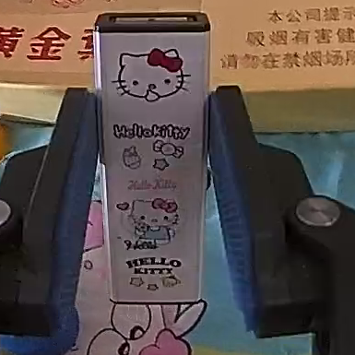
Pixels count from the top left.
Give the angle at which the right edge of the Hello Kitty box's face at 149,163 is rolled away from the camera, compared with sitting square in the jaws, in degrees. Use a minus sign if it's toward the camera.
-3
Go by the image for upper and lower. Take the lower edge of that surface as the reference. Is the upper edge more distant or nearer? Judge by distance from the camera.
Nearer.
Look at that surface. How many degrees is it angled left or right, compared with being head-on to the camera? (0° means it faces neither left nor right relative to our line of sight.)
4 degrees left.
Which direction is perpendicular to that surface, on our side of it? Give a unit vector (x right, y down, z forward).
(-0.01, 0.37, -0.93)
